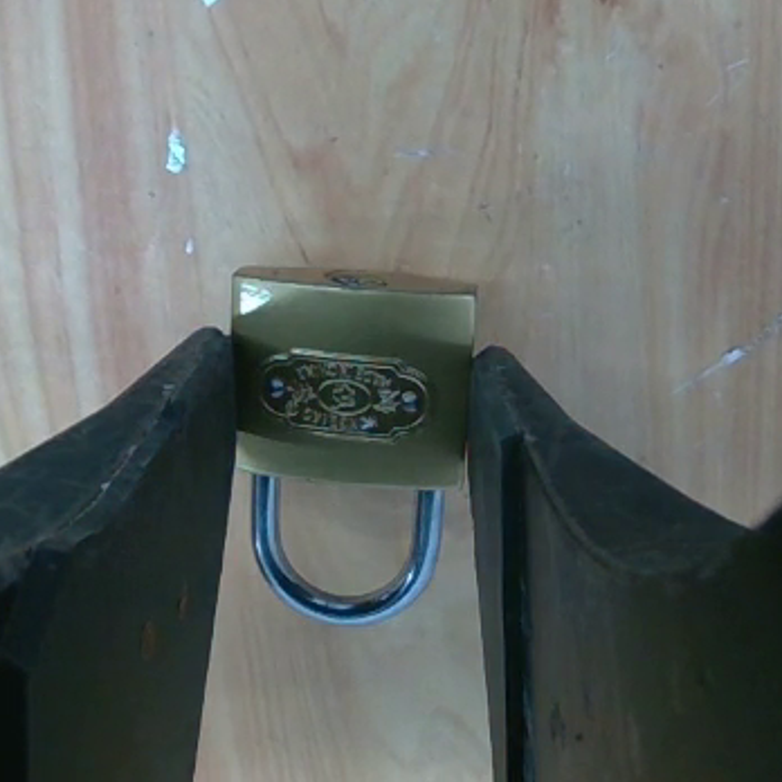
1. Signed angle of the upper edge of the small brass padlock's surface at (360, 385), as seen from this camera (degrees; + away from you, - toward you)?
-19
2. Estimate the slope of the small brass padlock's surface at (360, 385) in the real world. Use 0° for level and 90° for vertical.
4 degrees
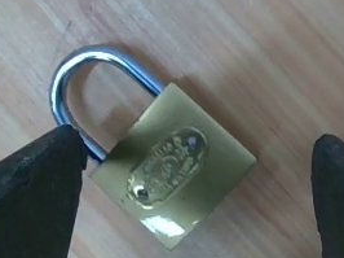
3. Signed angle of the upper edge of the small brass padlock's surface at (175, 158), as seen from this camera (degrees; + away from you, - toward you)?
-11
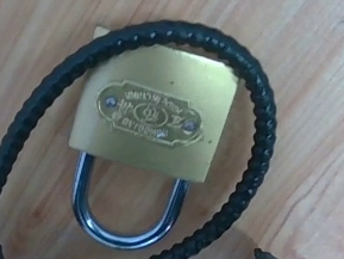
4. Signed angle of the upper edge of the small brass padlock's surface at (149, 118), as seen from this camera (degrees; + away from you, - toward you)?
-15
